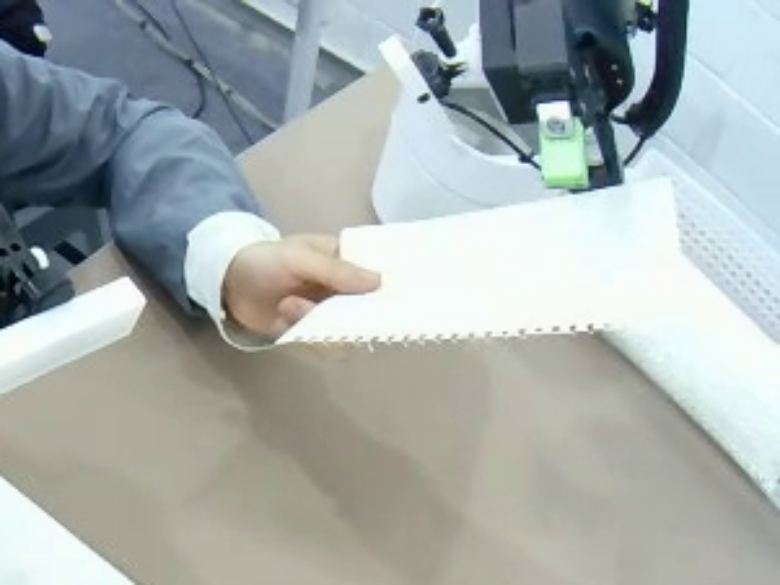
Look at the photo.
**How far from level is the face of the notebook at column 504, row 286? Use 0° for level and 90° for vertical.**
42°

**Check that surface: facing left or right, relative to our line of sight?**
Left

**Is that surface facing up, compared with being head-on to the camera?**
Yep

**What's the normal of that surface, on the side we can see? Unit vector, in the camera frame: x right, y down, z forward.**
(-0.41, -0.70, -0.59)

